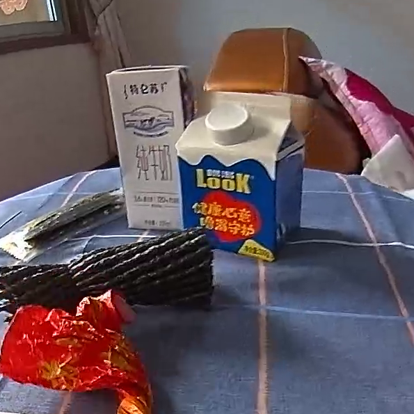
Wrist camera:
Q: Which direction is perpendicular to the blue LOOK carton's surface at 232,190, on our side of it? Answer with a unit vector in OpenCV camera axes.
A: (-0.44, 0.31, -0.84)
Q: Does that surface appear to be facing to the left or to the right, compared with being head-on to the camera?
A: to the left
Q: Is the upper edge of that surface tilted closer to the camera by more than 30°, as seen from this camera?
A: no
